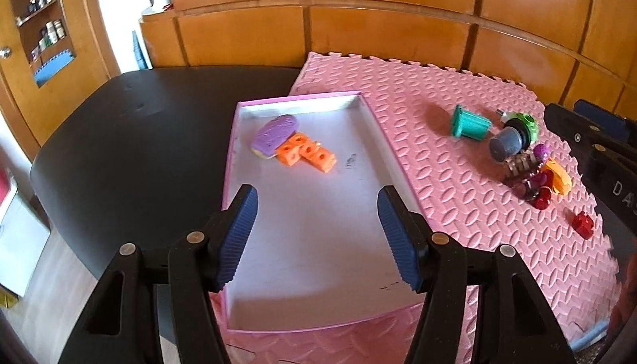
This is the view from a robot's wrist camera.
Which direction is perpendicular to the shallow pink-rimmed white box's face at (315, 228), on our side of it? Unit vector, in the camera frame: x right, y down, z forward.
x=0.01, y=-0.58, z=-0.81

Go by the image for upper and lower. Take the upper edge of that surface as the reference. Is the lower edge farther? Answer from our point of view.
No

